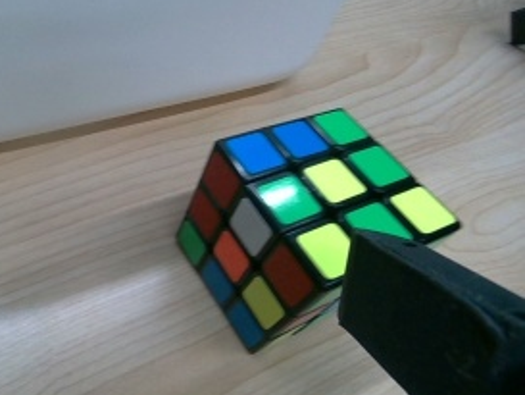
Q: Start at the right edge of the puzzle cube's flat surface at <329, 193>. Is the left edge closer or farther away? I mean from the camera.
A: Closer.
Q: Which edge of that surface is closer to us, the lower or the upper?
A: The lower edge.
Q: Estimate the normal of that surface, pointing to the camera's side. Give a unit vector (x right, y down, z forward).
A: x=0.36, y=-0.59, z=-0.72
